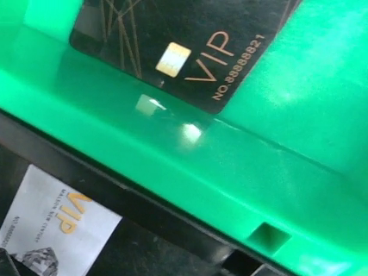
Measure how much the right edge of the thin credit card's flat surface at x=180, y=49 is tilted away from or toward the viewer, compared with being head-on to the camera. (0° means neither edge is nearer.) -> toward the viewer by 4 degrees
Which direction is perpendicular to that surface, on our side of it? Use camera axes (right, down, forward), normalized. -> (-0.05, 0.18, -0.98)
